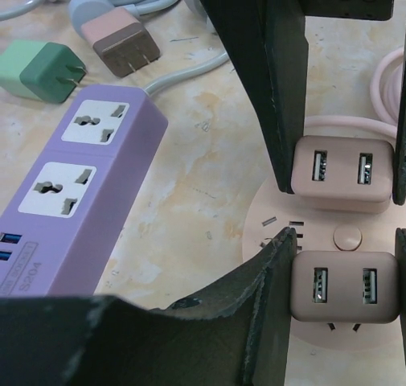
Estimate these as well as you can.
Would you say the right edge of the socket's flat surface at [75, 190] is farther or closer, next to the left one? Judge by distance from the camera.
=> Closer
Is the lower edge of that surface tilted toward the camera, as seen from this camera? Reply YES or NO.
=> YES
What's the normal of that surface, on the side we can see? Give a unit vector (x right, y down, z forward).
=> [-0.36, -0.45, -0.82]
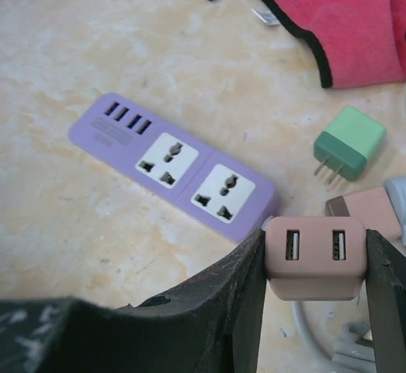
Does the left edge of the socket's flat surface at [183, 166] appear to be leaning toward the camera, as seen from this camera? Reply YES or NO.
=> NO
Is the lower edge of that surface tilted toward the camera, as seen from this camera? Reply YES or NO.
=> YES
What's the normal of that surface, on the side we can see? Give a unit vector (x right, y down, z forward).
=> [-0.31, -0.33, -0.89]
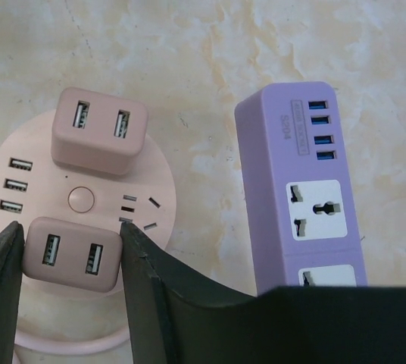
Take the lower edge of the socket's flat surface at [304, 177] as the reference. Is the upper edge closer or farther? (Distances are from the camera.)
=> Farther
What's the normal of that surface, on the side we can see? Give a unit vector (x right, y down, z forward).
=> [0.39, -0.13, -0.91]
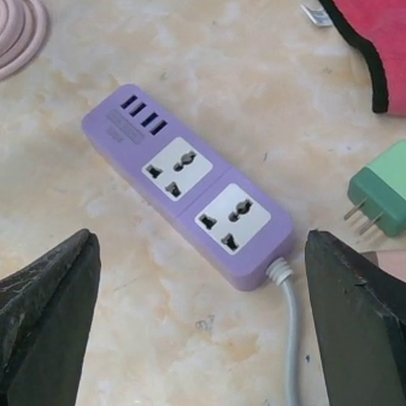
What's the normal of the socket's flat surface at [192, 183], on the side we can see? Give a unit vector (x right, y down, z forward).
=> [-0.17, -0.39, -0.90]
